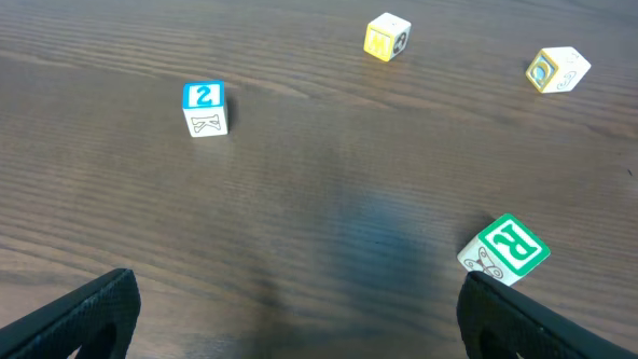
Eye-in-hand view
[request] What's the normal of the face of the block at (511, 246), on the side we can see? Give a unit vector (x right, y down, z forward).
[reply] [0.05, -0.56, -0.82]
